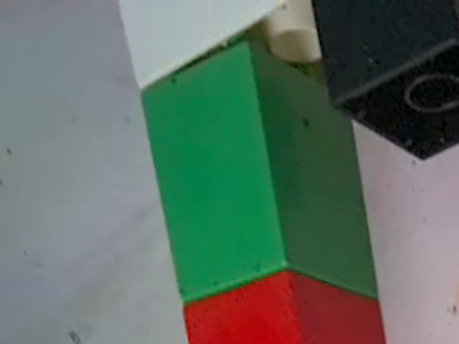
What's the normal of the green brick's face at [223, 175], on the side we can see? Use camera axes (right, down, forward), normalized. (-0.65, -0.21, -0.73)
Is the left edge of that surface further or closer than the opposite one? further
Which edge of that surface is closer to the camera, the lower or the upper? lower
